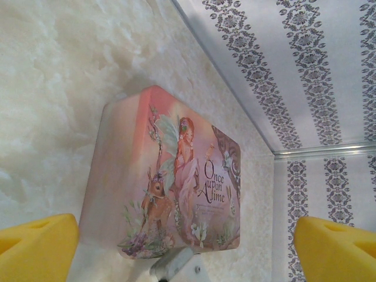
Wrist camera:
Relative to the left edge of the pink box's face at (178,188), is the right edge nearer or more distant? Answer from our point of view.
more distant
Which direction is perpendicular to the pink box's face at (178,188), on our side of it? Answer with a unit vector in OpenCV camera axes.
(0.82, -0.12, -0.56)
